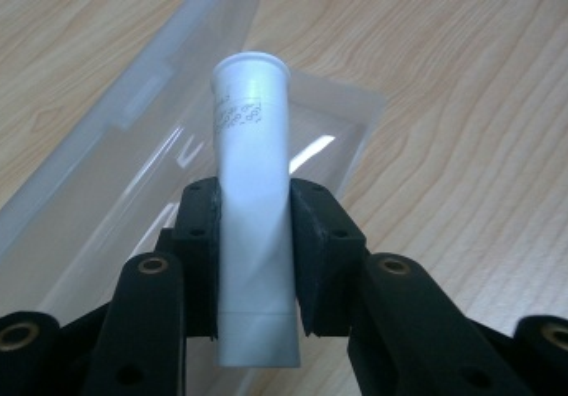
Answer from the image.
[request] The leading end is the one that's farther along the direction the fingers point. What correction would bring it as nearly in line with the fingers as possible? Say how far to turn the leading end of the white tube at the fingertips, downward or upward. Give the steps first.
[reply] Ends: upper column 253, row 52; lower column 257, row 366
Axis, lower to upper (right, down, forward): x=-0.03, y=-0.96, z=0.28
Fingers: x=-0.17, y=-0.32, z=0.93
Result: turn it 55 deg down
